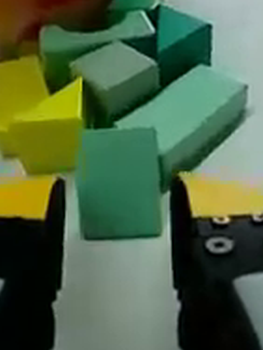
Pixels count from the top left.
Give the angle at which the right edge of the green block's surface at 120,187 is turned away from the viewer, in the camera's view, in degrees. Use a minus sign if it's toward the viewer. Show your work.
Normal (right, down, forward): x=0.03, y=0.00, z=-1.00
Result: 0
